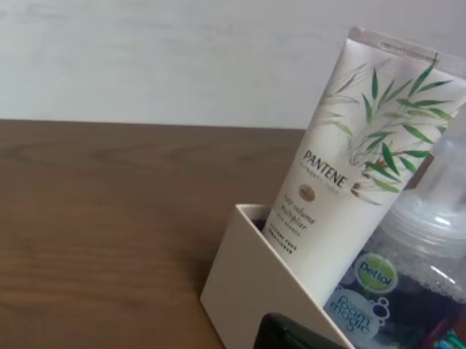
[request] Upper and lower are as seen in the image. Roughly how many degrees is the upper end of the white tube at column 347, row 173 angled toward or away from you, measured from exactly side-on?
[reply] 14 deg toward me
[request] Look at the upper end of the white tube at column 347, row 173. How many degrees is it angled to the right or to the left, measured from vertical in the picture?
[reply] 28 deg to the right
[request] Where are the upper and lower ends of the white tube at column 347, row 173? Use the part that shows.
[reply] column 420, row 39 and column 285, row 288
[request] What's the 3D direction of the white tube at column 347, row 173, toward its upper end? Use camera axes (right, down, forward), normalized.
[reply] [0.34, -0.89, -0.31]
